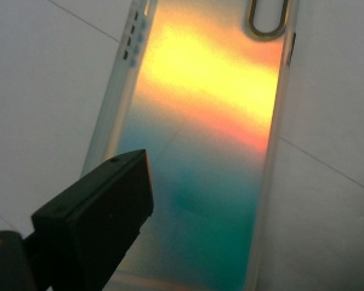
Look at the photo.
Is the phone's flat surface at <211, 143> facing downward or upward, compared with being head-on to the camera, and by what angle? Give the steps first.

Normal (right, down, forward): x=-0.35, y=-0.18, z=-0.92
Result: upward by 11 degrees

